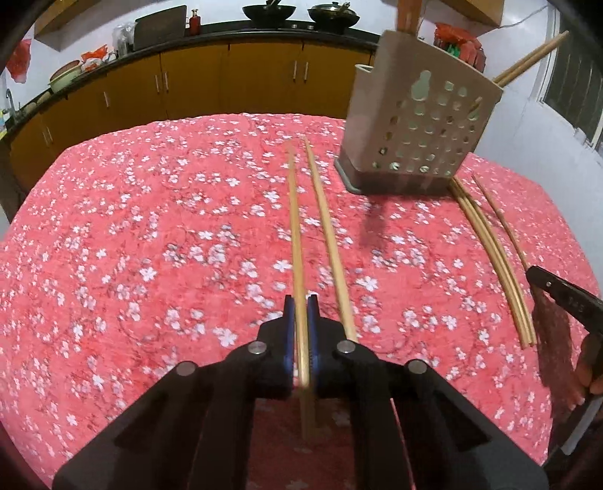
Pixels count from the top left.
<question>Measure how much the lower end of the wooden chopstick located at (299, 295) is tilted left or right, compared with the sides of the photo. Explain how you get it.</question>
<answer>Ends: lower (309, 440); upper (290, 147)
Result: 4 deg right</answer>
